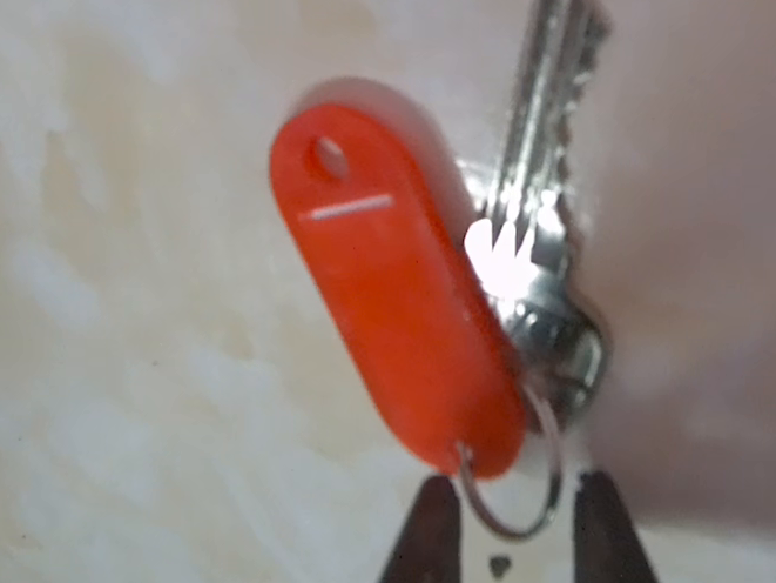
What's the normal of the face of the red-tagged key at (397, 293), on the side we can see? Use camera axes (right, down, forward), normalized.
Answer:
x=-0.48, y=0.55, z=-0.68
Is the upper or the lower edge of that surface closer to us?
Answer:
the upper edge
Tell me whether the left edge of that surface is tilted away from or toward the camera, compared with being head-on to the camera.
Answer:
away from the camera
